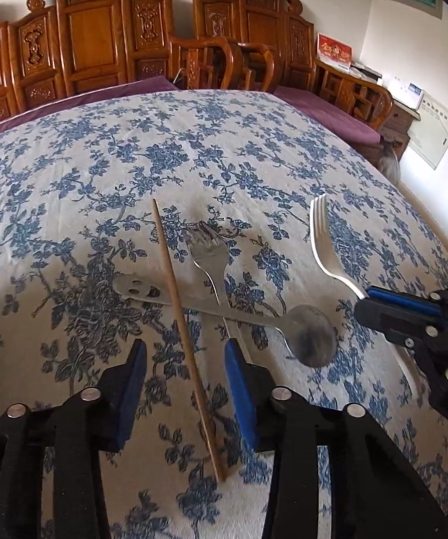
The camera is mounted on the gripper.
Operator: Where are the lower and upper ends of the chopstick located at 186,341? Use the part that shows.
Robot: 222,481 and 153,198
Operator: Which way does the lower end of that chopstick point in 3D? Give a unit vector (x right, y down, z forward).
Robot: (0.30, 0.81, -0.50)
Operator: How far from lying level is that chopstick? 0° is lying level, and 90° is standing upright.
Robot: 1°
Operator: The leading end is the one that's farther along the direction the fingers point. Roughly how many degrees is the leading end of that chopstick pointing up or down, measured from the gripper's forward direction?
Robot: up by 44°
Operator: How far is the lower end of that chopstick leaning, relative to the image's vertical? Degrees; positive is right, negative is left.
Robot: 14
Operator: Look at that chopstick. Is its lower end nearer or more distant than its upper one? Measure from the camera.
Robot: nearer
